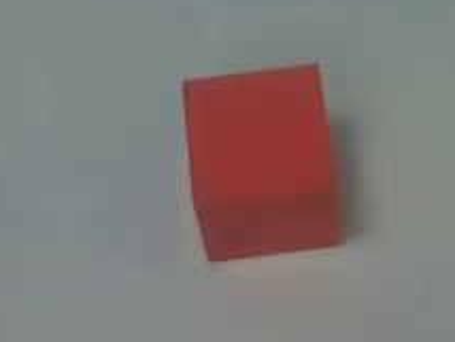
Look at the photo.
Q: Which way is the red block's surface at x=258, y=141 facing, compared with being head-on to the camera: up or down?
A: Up
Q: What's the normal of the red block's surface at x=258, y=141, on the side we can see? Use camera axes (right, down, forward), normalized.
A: (-0.05, -0.42, -0.91)
